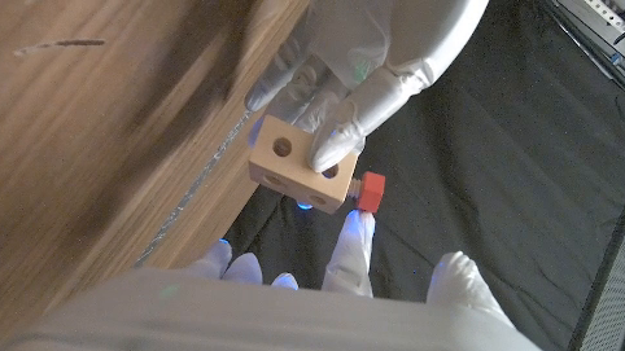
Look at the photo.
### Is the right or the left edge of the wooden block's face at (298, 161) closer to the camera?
left

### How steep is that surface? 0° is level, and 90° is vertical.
86 degrees

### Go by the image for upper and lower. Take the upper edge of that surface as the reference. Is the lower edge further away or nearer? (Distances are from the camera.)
nearer

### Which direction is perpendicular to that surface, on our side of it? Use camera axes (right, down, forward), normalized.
(0.20, -0.29, -0.94)

